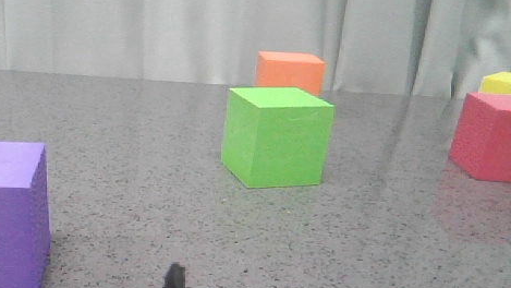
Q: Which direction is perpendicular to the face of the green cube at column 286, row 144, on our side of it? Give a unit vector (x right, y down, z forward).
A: x=0.38, y=0.31, z=-0.87
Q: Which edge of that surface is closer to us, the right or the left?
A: The left edge.
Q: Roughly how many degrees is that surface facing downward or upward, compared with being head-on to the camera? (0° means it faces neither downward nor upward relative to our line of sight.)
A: Downward by 20°.
